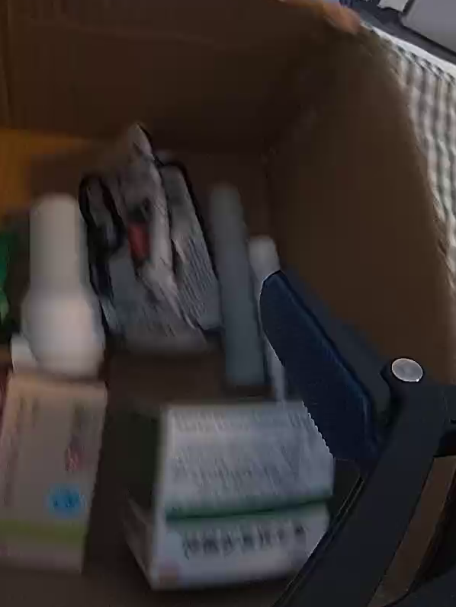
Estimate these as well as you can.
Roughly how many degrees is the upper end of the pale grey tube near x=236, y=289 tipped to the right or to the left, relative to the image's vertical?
left by 7 degrees
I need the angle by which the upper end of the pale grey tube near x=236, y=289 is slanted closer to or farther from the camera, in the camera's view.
farther by 15 degrees
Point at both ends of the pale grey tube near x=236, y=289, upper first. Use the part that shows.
x=220, y=184 and x=246, y=393
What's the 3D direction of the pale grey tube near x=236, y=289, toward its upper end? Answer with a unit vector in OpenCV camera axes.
[-0.13, -0.97, 0.22]
